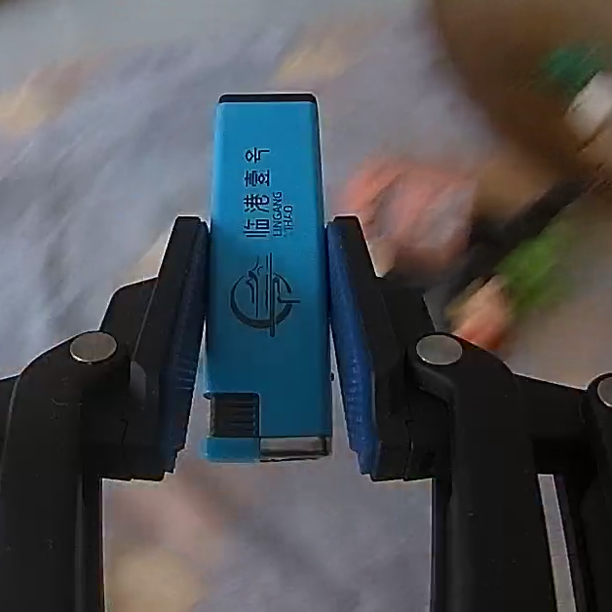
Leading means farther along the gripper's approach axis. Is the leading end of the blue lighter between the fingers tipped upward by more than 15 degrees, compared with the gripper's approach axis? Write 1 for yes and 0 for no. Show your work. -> Ends: upper <263, 93>; lower <268, 463>
Axis, lower to upper (right, down, forward): [-0.04, -0.95, 0.31]
Fingers: [-0.08, -0.60, 0.80]
Result: 1
